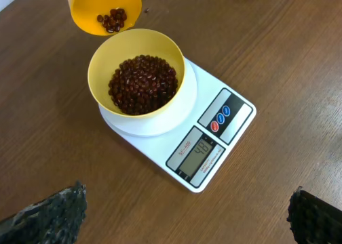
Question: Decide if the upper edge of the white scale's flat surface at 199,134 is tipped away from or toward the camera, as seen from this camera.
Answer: away

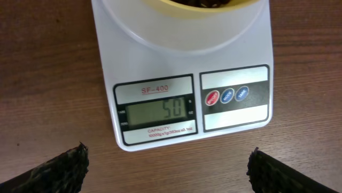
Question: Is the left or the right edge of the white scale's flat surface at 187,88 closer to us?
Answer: left

